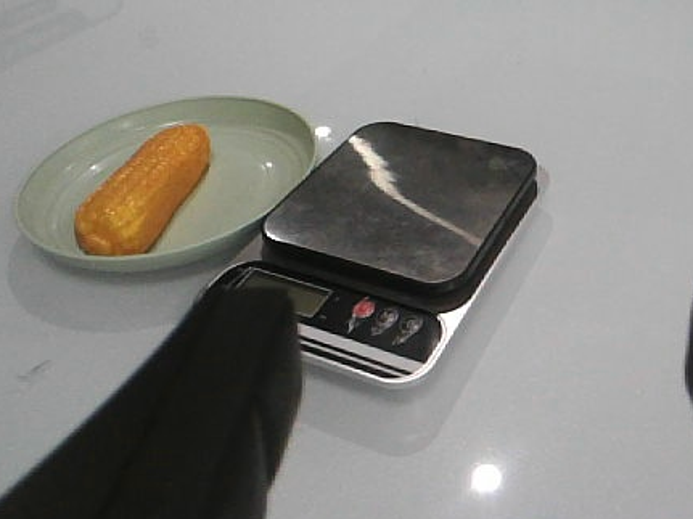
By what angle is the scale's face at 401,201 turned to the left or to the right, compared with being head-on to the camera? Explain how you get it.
Normal (right, down, forward): (-0.14, -0.75, -0.64)
Result: Left by 9 deg.
